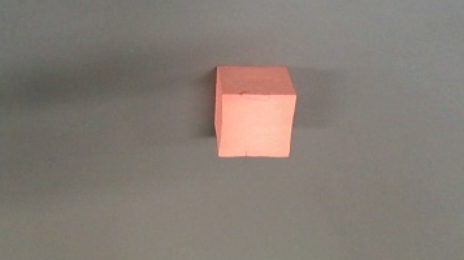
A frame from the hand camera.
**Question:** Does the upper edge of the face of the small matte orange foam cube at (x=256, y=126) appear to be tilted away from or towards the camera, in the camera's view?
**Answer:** Towards

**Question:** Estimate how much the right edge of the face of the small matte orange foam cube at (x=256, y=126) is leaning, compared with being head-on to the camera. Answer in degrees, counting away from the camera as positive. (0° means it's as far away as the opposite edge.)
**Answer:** 3

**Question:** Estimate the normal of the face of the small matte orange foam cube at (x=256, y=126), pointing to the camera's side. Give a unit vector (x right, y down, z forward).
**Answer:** [0.00, 0.52, -0.85]

